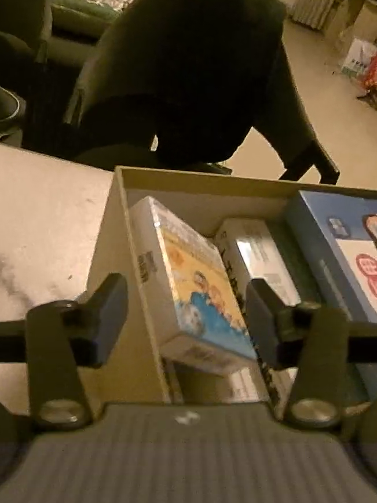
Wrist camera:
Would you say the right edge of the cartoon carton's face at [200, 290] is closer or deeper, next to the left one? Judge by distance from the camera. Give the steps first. Normal (right, down, forward): (0.77, -0.47, -0.42)
Result: deeper
